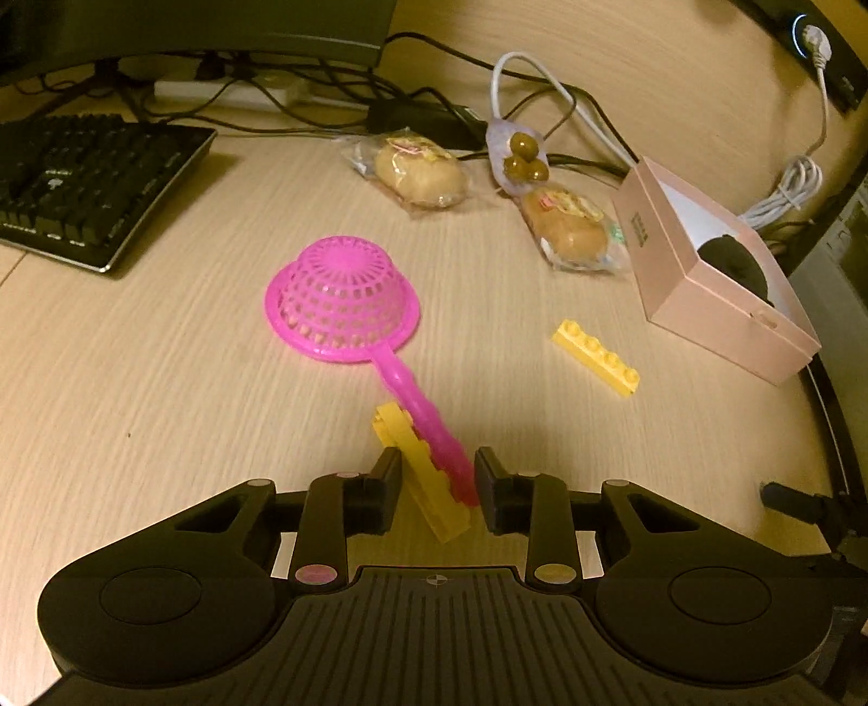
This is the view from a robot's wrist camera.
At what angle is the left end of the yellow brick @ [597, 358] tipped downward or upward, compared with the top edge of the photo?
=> 38 degrees up.
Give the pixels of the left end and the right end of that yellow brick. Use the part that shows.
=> [558, 328] and [636, 389]
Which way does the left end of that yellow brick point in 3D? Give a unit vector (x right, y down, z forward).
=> [-0.77, -0.60, 0.22]
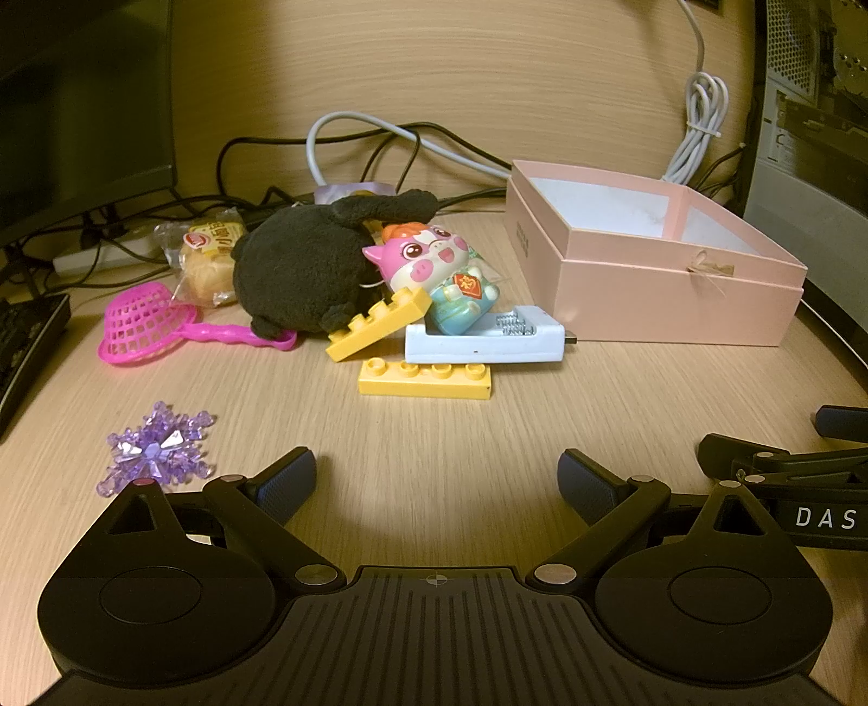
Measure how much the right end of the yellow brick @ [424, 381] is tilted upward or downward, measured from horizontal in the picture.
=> 3 degrees down.
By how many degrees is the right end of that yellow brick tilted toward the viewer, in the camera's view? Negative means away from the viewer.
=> 5
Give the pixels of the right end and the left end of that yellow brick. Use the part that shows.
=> [491, 385] and [358, 377]
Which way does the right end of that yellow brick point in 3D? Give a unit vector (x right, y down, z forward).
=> [1.00, 0.05, -0.06]
